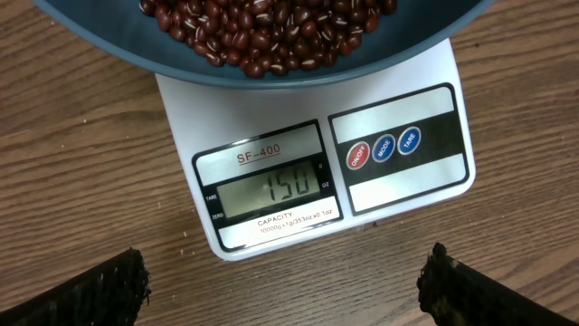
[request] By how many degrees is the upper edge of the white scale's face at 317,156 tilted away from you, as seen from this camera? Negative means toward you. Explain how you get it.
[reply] Normal (right, down, forward): x=0.06, y=0.13, z=-0.99
Result: -6
